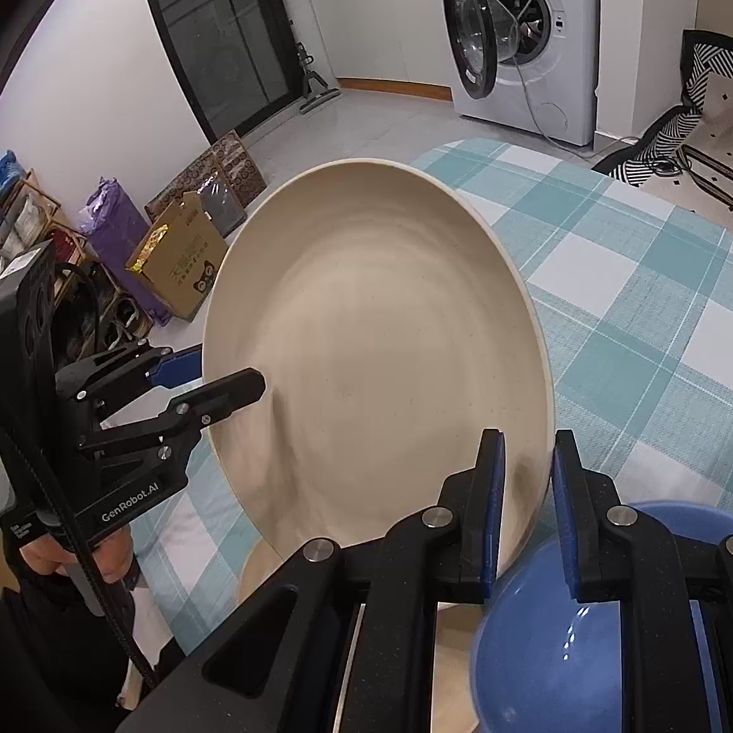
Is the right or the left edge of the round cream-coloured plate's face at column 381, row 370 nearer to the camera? Right
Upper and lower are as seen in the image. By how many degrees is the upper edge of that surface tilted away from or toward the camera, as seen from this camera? Toward by 5 degrees
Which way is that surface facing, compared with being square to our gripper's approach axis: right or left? Left
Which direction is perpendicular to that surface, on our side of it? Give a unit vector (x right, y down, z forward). [-0.61, 0.06, -0.79]
